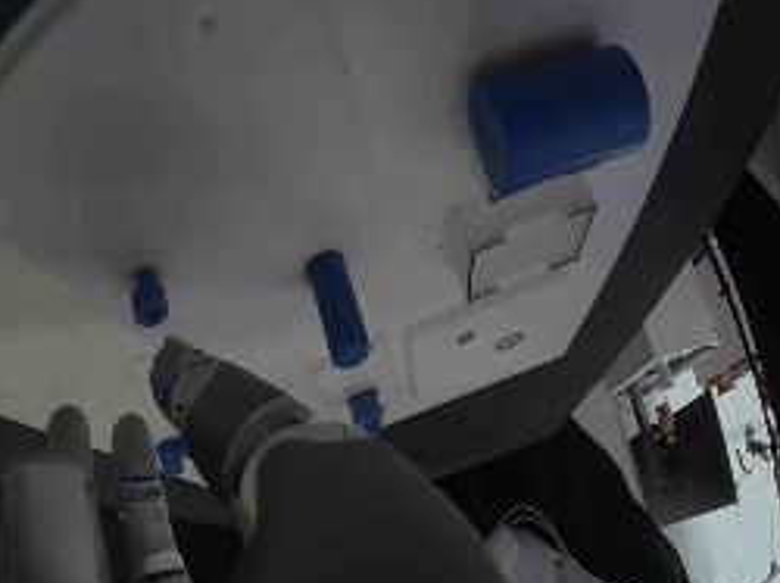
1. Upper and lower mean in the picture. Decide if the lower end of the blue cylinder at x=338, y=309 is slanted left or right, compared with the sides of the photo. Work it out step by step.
Ends: lower x=354, y=366; upper x=321, y=253
Result: right
